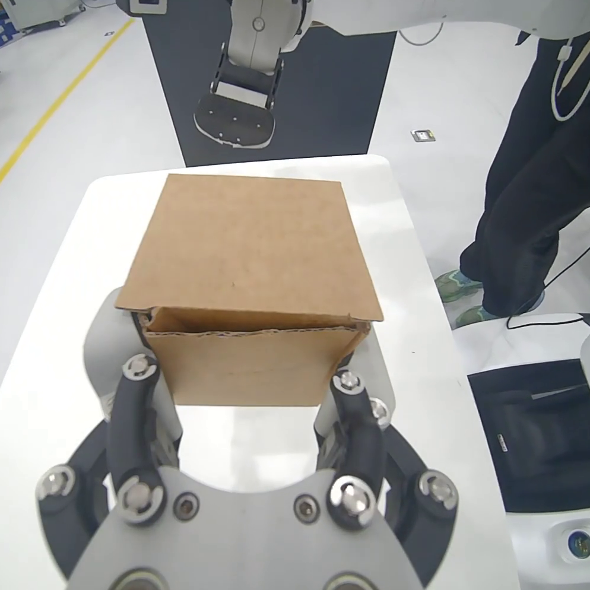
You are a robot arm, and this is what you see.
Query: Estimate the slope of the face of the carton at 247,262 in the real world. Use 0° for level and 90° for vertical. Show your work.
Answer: Normal (right, down, forward): [0.15, -0.63, -0.77]
Up: [0.03, -0.54, -0.84]
Result: 10°.
